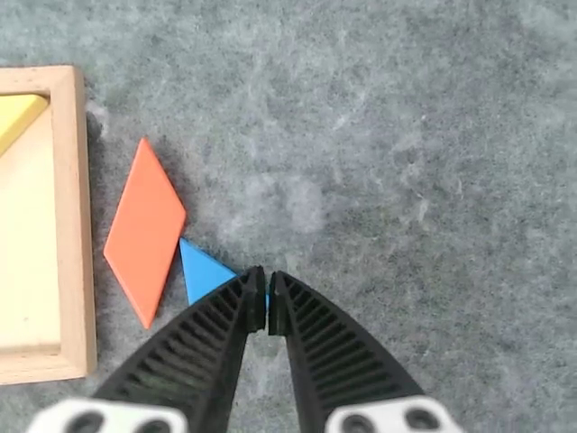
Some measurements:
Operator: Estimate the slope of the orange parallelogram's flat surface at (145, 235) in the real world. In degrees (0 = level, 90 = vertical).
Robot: 7°
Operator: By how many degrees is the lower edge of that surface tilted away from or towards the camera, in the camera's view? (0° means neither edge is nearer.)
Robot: away by 2°
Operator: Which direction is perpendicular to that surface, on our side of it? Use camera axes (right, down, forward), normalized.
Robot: (0.16, -0.01, -0.99)
